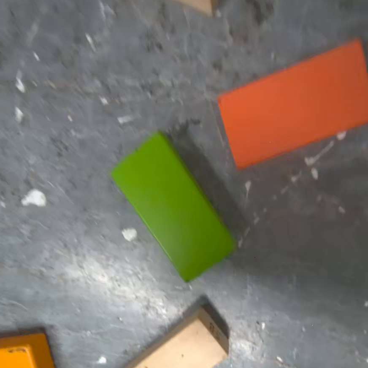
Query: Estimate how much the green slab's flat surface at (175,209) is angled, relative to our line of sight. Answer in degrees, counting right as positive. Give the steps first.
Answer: Normal (right, down, forward): [-0.18, 0.01, -0.98]
Result: -12
